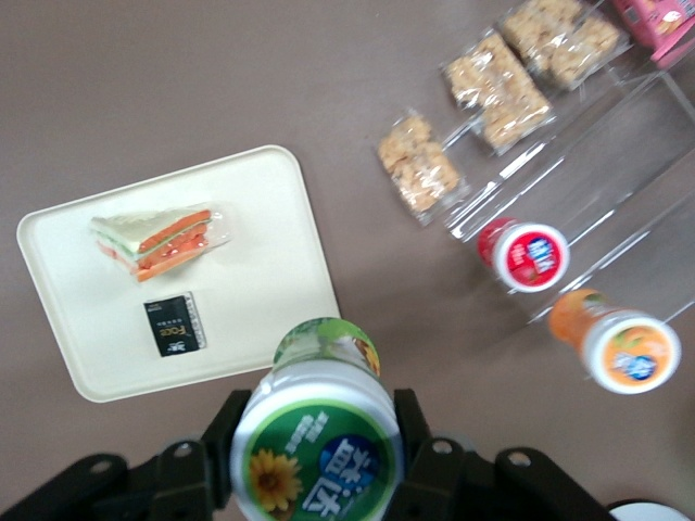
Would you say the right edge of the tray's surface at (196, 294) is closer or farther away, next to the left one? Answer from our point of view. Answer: Closer
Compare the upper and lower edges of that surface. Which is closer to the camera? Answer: Upper
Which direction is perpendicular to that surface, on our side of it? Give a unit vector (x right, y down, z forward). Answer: (-0.09, 0.16, -0.98)
